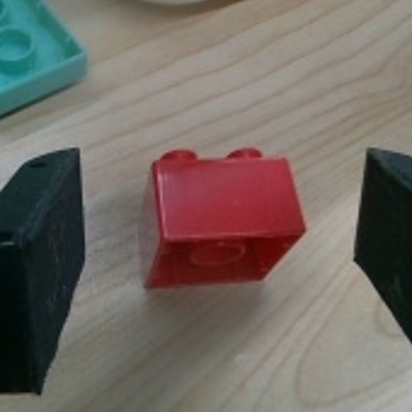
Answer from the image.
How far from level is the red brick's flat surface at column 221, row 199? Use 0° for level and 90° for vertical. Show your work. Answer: Normal (right, down, forward): (0.20, -0.43, -0.88)
Up: (0.22, -0.44, -0.87)
Result: 1 deg.
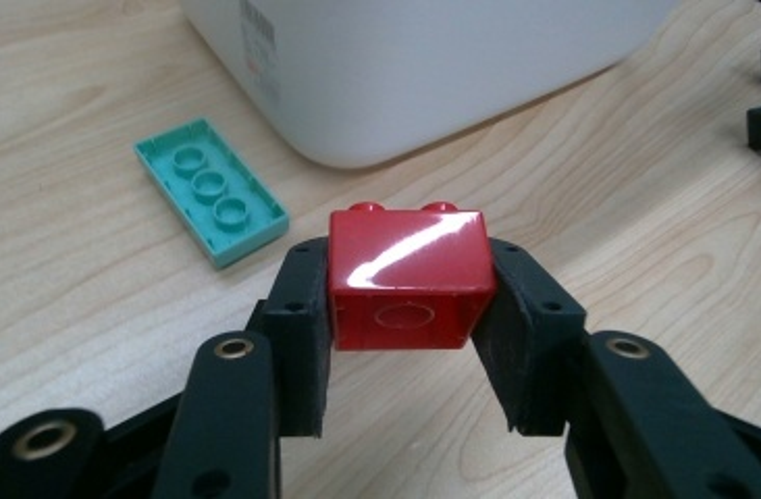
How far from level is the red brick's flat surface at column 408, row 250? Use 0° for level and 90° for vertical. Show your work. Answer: Normal (right, down, forward): (0.05, -0.52, -0.85)
Up: (0.17, -0.54, -0.82)
Result: 7 deg.
